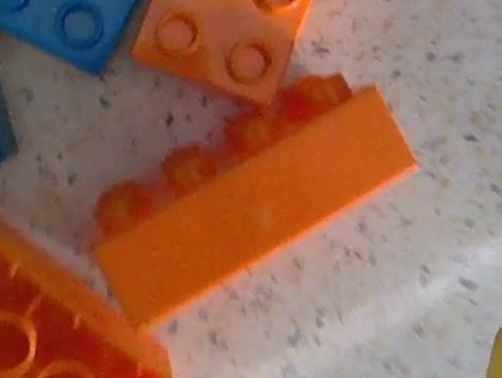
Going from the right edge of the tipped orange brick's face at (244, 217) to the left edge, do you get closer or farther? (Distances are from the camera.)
closer
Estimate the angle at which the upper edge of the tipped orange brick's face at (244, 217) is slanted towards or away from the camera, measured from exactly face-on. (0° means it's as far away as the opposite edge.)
10° towards
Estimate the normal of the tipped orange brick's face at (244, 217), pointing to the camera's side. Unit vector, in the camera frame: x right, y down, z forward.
[0.16, 0.13, -0.98]
